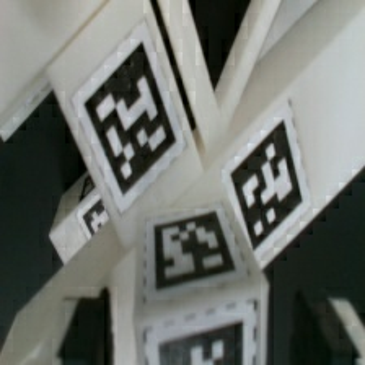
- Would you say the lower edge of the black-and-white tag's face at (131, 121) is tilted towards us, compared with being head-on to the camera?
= Nope
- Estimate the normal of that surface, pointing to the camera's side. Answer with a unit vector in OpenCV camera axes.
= (0.12, 0.36, -0.93)
